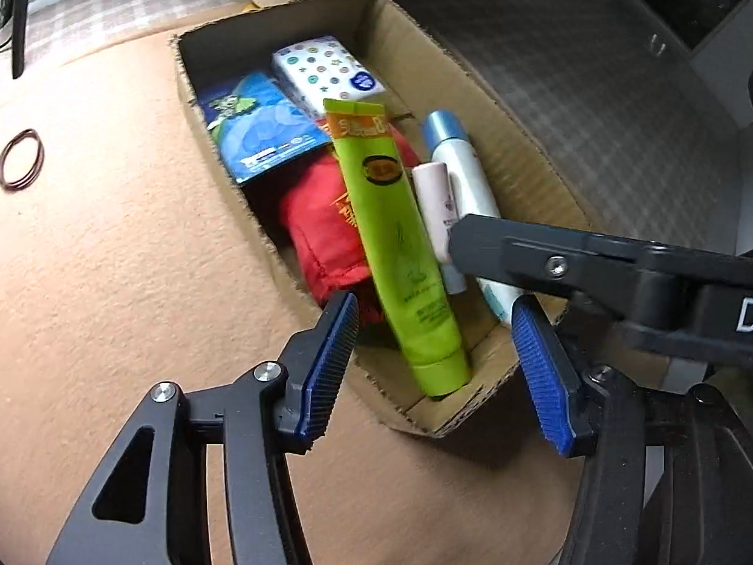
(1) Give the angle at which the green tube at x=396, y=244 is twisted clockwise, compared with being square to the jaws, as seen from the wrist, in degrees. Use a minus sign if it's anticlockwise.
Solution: -19
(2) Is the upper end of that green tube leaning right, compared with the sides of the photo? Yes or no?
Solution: no
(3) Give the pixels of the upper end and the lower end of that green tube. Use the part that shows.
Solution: x=351, y=91 and x=446, y=394
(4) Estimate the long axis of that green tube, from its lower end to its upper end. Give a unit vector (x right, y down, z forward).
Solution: [-0.30, -0.95, -0.08]
